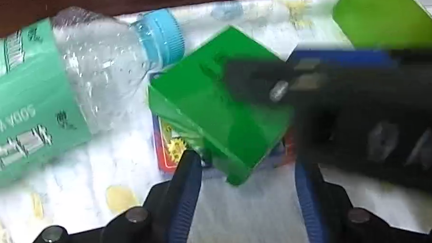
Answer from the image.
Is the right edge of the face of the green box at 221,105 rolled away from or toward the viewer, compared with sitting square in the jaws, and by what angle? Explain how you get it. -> Normal (right, down, forward): x=0.17, y=-0.45, z=-0.88
Line between the fingertips: x=0.99, y=0.01, z=-0.11
Result: 15° away.
